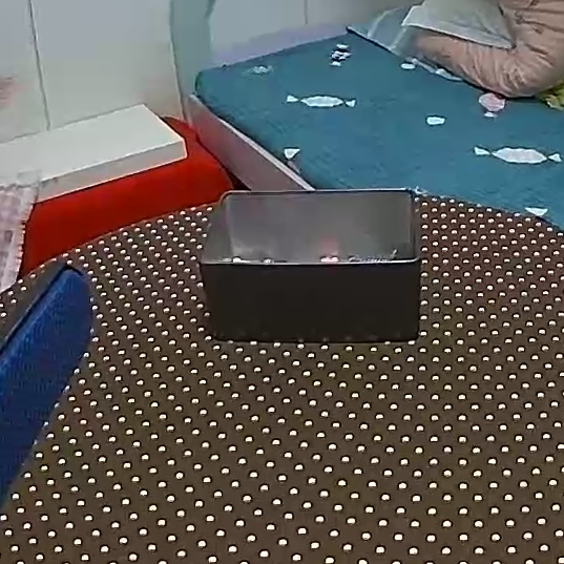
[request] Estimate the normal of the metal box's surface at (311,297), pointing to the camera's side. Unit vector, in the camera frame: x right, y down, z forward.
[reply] (-0.12, 0.60, -0.79)
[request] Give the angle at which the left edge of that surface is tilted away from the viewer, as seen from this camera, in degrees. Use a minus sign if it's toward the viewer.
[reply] 6
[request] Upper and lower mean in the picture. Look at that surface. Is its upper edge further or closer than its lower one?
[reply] closer
